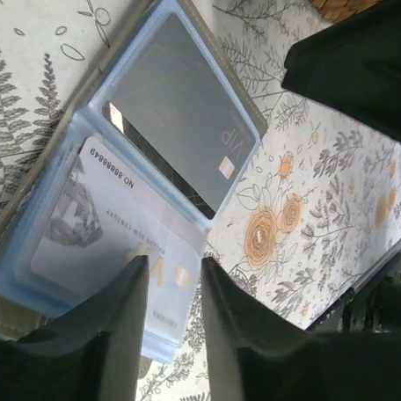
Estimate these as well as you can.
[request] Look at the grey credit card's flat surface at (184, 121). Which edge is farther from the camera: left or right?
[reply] Right
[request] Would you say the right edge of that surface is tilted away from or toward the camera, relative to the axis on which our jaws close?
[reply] Away
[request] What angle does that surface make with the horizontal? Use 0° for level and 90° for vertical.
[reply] 3 degrees
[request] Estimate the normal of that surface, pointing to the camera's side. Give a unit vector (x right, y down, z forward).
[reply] (0.74, 0.08, -0.66)
